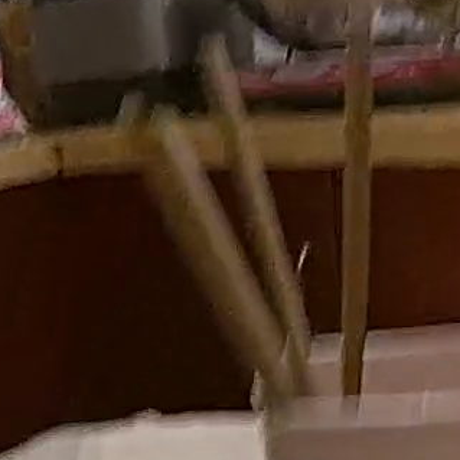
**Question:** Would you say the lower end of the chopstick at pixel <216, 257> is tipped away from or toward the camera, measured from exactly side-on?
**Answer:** Away from the camera

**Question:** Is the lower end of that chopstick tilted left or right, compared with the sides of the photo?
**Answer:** Right

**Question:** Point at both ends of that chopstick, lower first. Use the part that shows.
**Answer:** <287, 400> and <144, 114>

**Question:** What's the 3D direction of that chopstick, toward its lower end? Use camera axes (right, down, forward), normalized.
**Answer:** (0.39, 0.81, 0.43)

